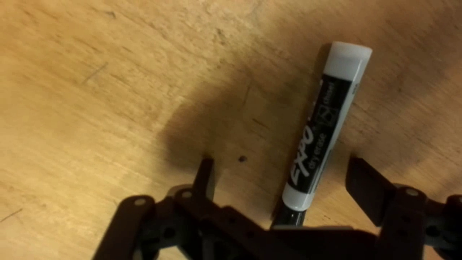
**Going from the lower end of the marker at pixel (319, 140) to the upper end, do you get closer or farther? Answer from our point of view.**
closer

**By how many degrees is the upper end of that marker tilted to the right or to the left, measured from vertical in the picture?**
right by 21°

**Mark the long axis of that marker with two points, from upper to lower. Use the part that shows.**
(356, 44) and (284, 231)

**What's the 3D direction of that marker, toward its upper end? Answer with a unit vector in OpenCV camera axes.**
(0.23, -0.91, -0.35)

